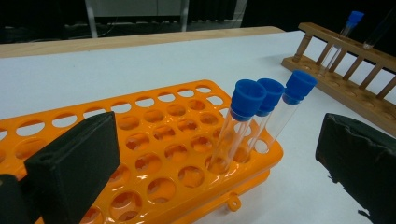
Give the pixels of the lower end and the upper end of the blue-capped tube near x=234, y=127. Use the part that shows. x=215, y=173 and x=254, y=81
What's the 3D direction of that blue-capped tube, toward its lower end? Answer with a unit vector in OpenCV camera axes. x=-0.17, y=0.73, z=0.66
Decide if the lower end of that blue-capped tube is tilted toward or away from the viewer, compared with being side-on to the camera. Away
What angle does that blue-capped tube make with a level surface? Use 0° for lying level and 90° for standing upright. 88 degrees
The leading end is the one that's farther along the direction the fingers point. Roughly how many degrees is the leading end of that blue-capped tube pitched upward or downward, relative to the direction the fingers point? Down by 65 degrees
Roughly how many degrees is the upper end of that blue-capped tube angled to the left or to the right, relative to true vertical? Right by 2 degrees
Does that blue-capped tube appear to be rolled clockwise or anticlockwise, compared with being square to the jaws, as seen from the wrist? Clockwise
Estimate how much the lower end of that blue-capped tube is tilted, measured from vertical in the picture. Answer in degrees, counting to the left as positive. 23
